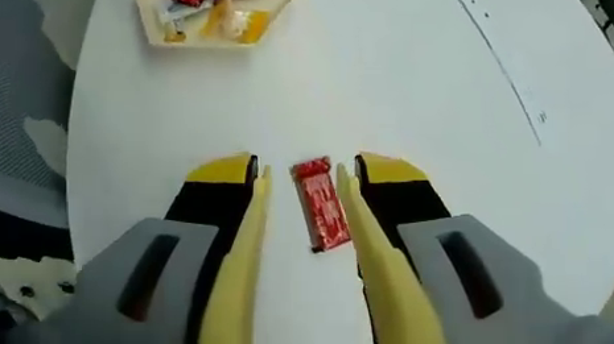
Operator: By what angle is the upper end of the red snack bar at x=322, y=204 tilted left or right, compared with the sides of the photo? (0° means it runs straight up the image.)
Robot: left by 17 degrees
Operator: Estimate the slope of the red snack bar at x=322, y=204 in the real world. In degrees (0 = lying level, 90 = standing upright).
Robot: 2 degrees
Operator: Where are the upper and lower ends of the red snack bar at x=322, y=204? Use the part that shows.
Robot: x=309, y=160 and x=335, y=247
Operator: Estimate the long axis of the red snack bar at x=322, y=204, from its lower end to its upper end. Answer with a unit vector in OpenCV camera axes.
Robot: x=-0.26, y=-0.95, z=0.17
